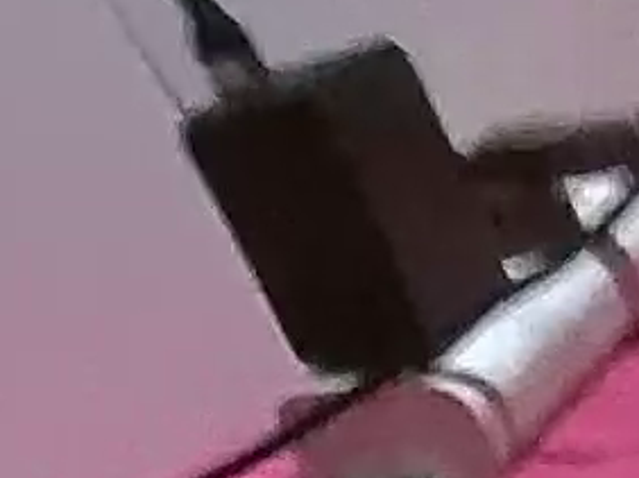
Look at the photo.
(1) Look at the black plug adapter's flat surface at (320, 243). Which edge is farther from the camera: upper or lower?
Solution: Lower
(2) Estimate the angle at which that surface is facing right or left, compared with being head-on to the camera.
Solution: Left by 24 deg
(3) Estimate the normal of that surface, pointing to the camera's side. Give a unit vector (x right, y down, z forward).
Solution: x=-0.38, y=0.36, z=-0.85
